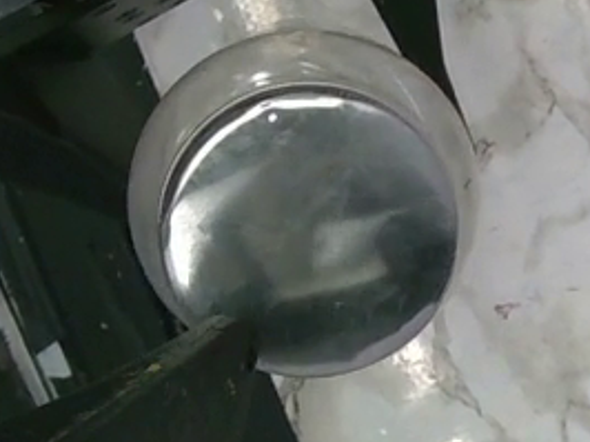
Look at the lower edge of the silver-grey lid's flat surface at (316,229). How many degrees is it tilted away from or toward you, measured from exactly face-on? 11° away from me
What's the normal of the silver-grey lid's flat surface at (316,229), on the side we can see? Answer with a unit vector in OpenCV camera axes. (-0.01, 0.19, -0.98)
